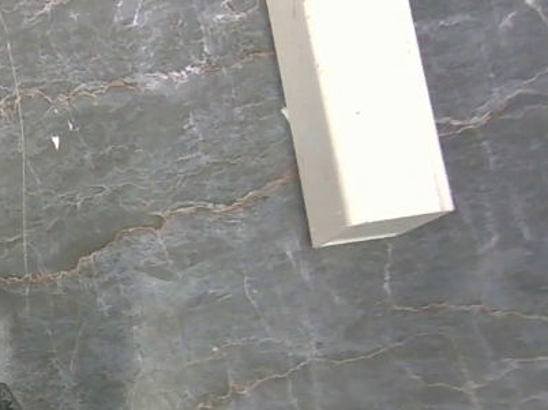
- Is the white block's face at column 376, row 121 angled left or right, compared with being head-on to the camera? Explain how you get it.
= Normal (right, down, forward): x=0.21, y=-0.29, z=-0.93
Result: Right.
